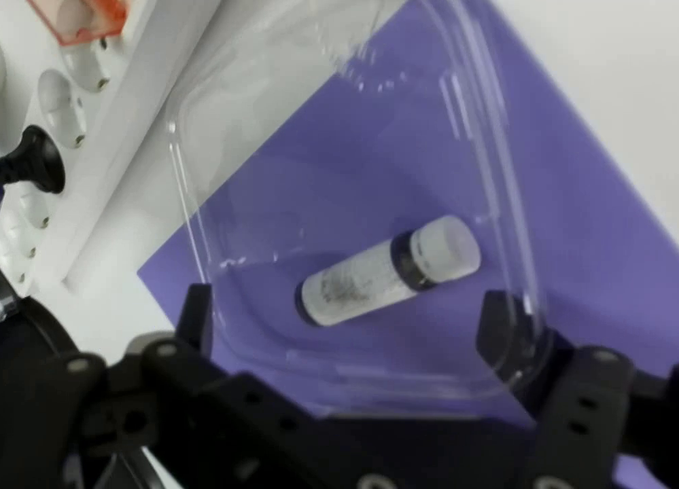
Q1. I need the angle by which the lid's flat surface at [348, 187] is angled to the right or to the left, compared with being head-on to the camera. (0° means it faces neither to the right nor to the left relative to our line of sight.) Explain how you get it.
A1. Normal (right, down, forward): x=-0.50, y=0.38, z=-0.78
Result: To the left by 30°

